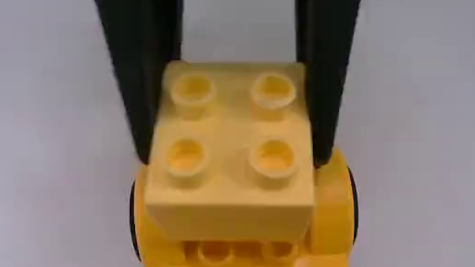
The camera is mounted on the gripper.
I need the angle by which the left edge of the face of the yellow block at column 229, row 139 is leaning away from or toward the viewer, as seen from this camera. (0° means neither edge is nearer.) 3 degrees away
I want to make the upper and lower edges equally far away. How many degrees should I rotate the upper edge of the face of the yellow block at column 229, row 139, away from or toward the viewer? turn it 34 degrees toward the viewer
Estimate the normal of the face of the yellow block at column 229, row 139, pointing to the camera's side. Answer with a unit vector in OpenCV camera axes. x=-0.03, y=-0.58, z=-0.82
